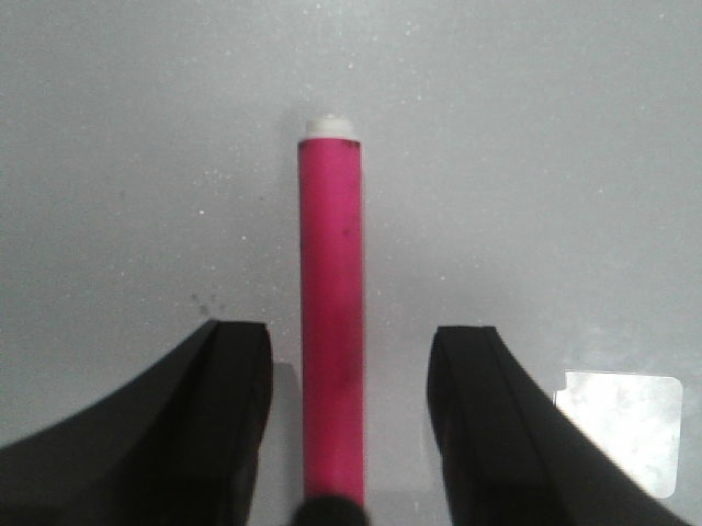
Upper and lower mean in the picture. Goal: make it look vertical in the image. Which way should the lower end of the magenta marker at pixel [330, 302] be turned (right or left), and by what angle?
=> Turn it 1 degree left
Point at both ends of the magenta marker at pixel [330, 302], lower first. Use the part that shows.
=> [332, 505] and [328, 117]
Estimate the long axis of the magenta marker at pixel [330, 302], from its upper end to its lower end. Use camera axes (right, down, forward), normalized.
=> x=0.01, y=1.00, z=0.05
